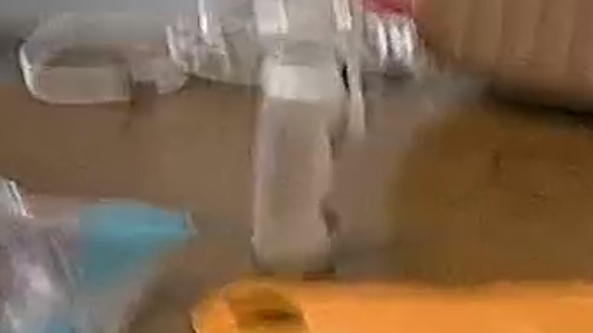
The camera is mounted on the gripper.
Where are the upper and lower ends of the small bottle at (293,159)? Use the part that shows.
(305,44) and (286,275)
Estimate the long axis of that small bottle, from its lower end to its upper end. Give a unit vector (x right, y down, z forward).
[0.03, -0.96, -0.27]
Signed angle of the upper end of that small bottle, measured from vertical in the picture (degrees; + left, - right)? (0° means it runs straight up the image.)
-5
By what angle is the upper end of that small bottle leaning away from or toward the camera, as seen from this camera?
Toward by 16°
